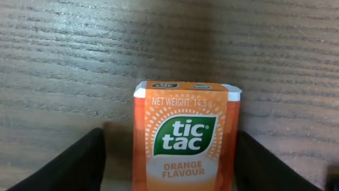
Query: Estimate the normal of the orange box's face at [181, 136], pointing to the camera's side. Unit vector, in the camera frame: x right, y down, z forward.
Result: (0.09, 0.27, -0.96)
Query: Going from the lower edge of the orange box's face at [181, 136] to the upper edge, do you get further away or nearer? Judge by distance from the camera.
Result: nearer
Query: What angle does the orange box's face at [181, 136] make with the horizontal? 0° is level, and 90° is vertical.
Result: 1 deg
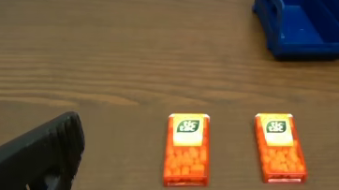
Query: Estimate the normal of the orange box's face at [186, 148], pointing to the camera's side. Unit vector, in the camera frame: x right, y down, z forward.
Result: (-0.09, -0.63, -0.77)
